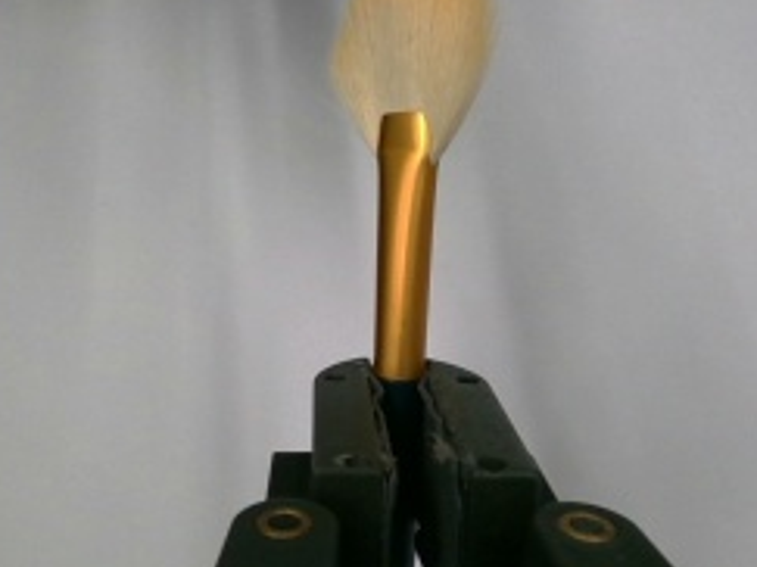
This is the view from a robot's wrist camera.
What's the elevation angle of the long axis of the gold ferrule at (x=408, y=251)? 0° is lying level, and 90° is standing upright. 36 degrees
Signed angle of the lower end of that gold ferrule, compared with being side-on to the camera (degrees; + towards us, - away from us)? -7
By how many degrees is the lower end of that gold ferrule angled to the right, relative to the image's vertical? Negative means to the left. -2
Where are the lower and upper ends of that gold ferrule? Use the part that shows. (x=404, y=381) and (x=412, y=113)
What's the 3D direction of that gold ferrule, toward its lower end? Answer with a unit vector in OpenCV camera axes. x=-0.01, y=0.99, z=0.17
